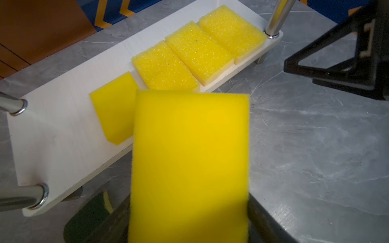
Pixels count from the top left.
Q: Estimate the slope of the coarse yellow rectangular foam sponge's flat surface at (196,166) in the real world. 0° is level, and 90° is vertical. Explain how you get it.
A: Normal (right, down, forward): x=0.09, y=-0.07, z=-0.99
Up: x=-0.03, y=-0.37, z=-0.93
Result: 19°
